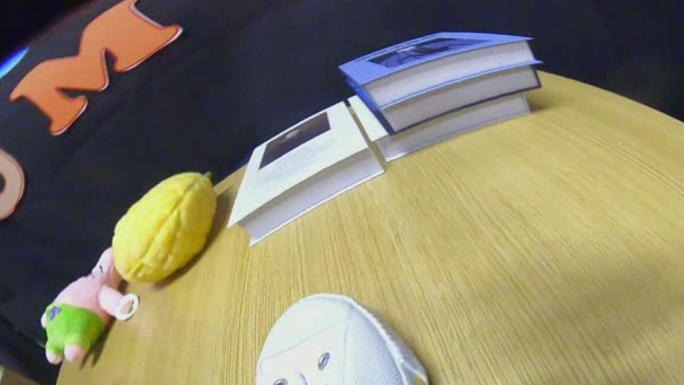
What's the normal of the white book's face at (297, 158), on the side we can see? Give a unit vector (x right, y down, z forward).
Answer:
(-0.51, -0.74, -0.43)
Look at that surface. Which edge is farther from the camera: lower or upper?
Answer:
Upper.
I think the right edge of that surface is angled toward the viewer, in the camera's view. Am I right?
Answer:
Yes.
